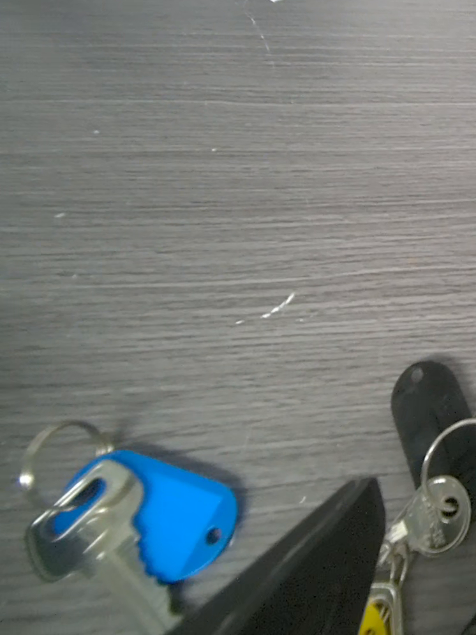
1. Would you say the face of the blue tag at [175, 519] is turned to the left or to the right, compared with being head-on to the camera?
to the left
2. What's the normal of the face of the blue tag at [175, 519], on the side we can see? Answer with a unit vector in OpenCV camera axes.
[-0.54, -0.39, -0.75]
